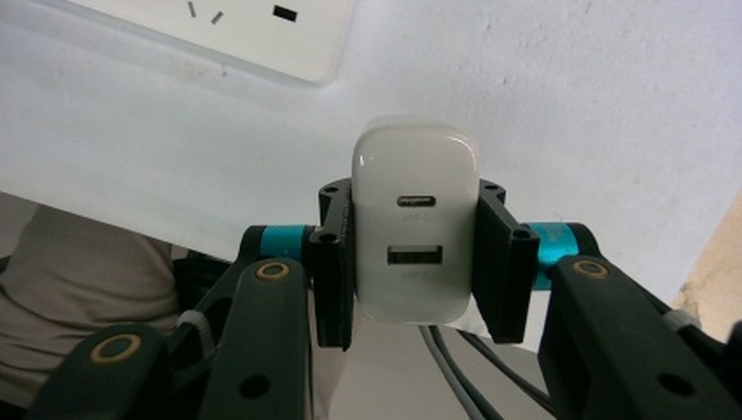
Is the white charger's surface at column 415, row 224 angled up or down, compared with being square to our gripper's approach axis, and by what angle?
up by 3°
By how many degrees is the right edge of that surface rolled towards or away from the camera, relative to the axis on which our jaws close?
towards by 1°
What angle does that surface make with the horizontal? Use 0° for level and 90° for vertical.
1°
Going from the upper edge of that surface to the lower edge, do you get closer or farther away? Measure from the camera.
farther away
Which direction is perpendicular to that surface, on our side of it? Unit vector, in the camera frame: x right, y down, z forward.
[-0.01, 0.25, -0.97]
